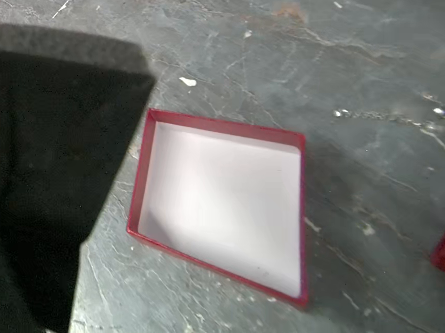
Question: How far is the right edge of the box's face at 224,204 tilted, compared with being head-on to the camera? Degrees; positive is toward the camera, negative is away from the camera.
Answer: 4

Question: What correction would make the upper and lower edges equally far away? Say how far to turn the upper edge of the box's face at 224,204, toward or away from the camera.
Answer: turn it 13 degrees toward the camera

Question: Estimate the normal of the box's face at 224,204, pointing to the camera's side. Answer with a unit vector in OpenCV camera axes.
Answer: [-0.07, -0.29, -0.95]

